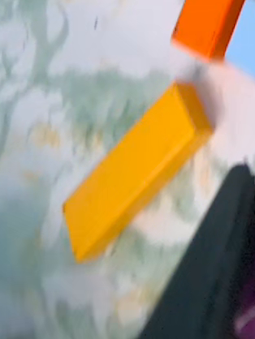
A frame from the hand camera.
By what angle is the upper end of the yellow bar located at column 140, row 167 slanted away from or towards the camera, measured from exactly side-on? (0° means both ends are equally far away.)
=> towards by 36 deg
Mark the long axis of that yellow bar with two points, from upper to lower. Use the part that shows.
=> column 202, row 96 and column 68, row 250
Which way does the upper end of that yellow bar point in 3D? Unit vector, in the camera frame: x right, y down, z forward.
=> [0.57, -0.58, -0.58]
